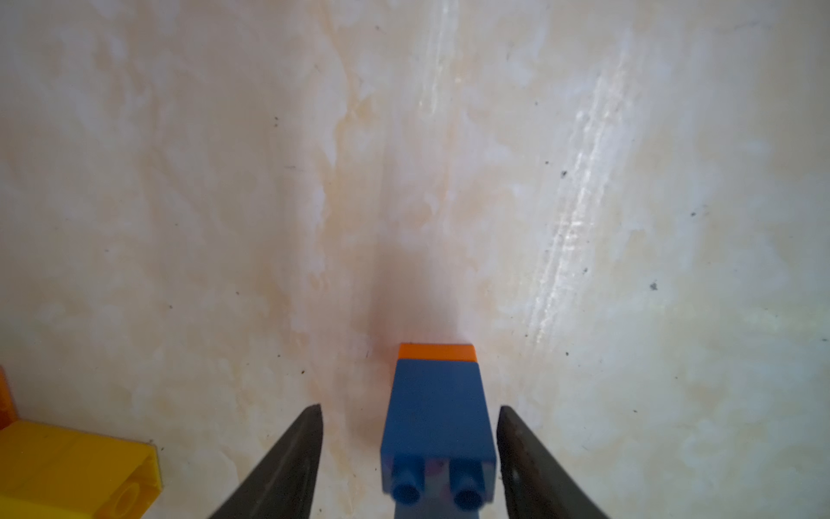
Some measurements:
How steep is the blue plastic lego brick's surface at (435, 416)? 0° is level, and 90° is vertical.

90 deg

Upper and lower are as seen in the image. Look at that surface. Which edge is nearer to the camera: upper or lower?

lower

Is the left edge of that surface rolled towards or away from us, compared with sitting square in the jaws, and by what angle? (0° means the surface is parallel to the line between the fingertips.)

1 deg away

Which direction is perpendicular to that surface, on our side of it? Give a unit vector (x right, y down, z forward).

[-0.02, -0.95, -0.32]

